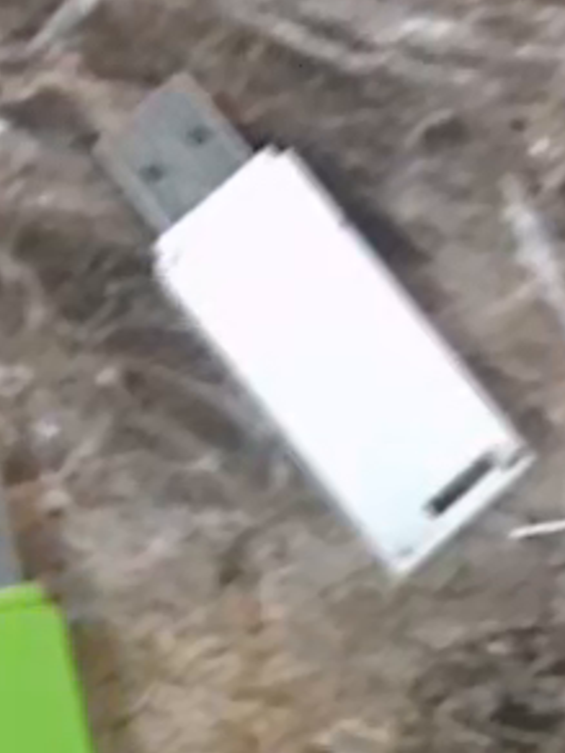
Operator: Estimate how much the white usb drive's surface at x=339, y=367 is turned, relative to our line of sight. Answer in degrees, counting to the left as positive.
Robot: -2
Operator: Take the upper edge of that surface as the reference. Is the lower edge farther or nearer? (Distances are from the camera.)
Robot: Nearer
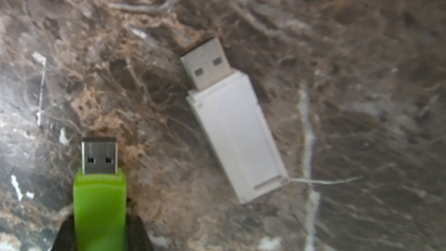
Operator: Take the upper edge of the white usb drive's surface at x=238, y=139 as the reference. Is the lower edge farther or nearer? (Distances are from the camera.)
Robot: Farther
